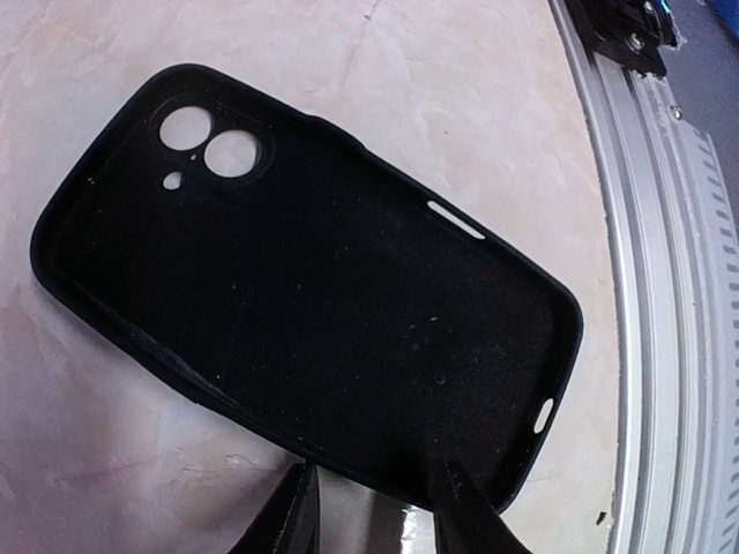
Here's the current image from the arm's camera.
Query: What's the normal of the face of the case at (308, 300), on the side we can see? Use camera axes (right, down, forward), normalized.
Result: (0.26, -0.21, -0.94)
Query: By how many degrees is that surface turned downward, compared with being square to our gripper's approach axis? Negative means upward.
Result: -38
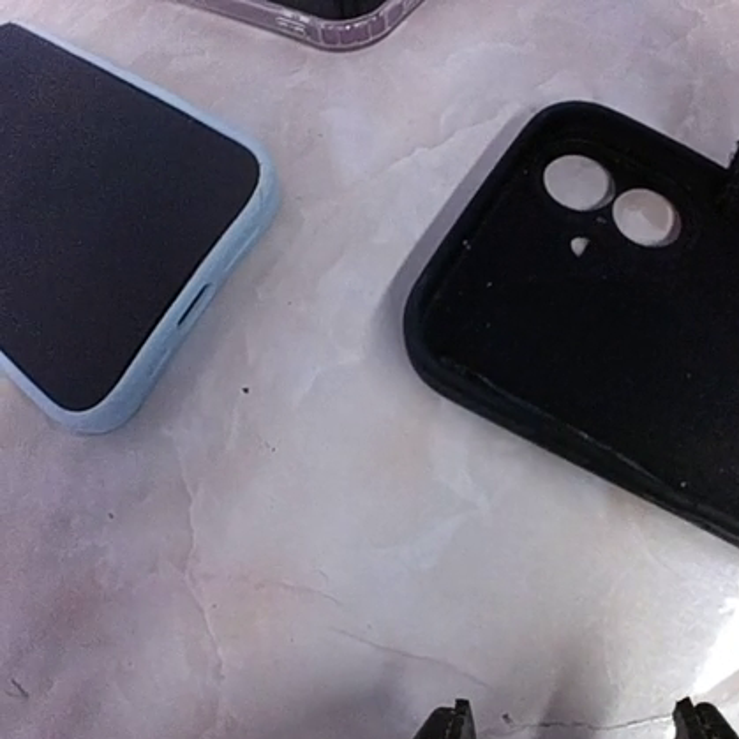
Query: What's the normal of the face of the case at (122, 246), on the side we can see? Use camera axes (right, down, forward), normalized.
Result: (-0.15, -0.26, -0.95)
